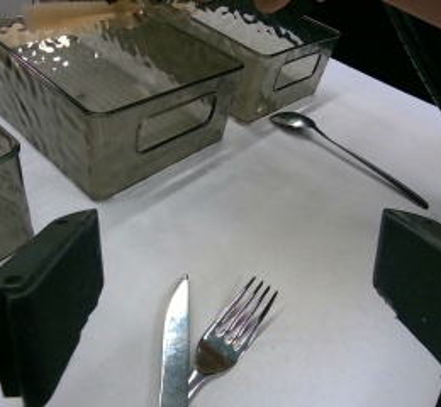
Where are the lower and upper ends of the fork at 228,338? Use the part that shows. 185,396 and 267,284
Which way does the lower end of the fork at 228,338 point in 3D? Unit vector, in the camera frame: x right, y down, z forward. (-0.55, 0.49, -0.68)
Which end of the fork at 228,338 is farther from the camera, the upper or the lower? the upper end
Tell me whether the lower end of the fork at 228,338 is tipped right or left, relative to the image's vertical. left
